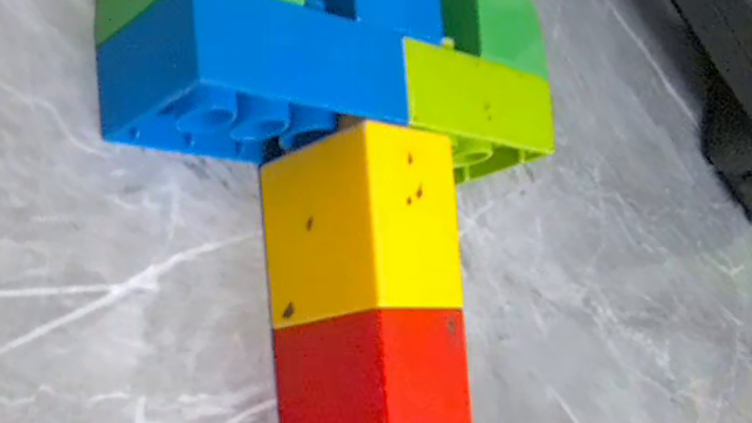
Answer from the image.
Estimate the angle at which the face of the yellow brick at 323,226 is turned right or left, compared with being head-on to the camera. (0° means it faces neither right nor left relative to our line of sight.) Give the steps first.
Normal (right, down, forward): (-0.59, -0.09, -0.80)
Result: Left by 39°
